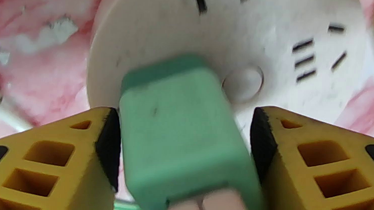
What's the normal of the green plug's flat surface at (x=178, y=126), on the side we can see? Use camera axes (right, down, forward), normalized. (-0.09, -0.78, -0.61)
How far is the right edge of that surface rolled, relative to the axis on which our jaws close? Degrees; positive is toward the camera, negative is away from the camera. 6
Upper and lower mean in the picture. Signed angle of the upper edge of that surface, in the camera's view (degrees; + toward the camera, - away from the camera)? -48
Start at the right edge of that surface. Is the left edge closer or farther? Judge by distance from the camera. farther
